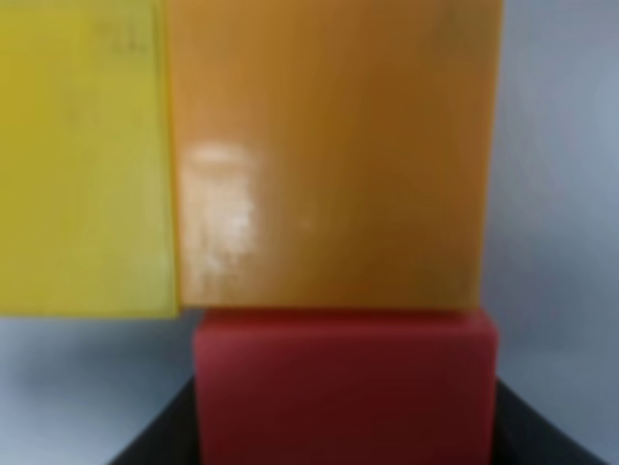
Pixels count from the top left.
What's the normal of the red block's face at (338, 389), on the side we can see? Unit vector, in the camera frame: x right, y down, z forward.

(-0.01, 0.25, -0.97)

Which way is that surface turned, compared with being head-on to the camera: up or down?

down

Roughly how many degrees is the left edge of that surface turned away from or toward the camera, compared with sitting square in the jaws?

2° away from the camera

